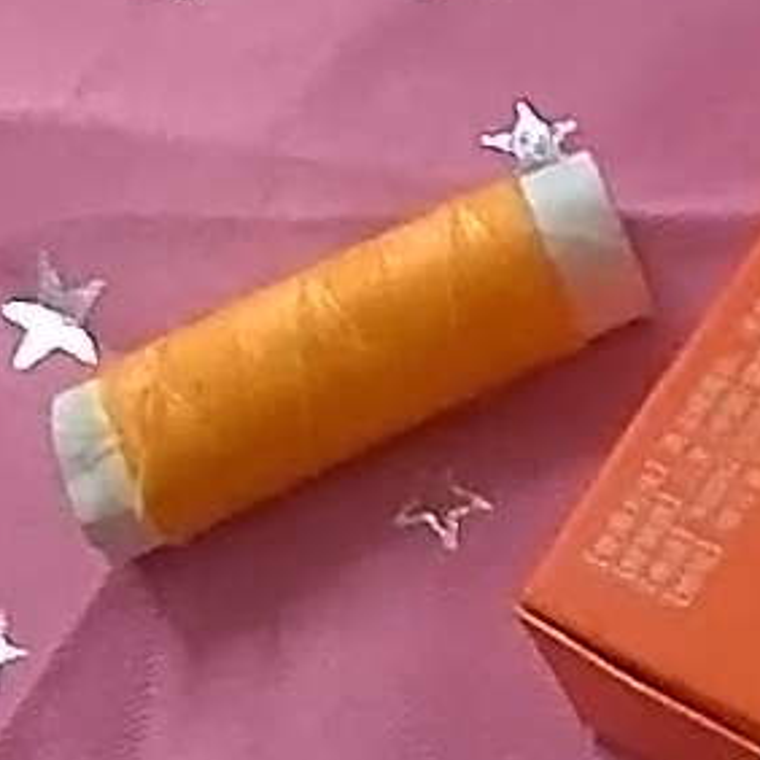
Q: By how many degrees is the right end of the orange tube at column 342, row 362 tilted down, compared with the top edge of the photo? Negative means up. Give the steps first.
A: Ends: right column 623, row 233; left column 69, row 501
Result: -26
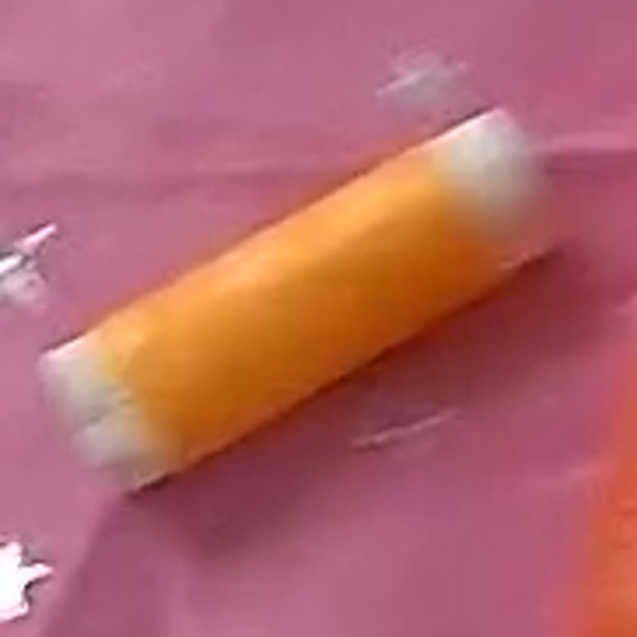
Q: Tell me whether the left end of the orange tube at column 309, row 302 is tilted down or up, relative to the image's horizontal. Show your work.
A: Ends: left column 73, row 438; right column 548, row 166
Result: Down
